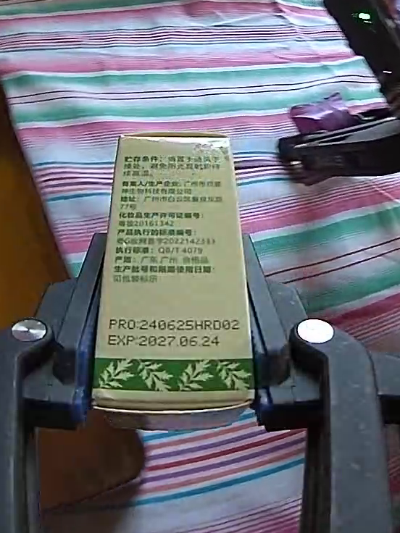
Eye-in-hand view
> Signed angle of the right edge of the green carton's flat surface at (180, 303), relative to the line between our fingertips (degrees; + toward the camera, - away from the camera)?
1
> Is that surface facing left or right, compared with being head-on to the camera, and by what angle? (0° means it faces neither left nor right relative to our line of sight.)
right by 1°
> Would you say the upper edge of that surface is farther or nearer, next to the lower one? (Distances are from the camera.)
farther
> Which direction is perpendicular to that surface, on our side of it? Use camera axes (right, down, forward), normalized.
[0.04, -0.43, -0.90]
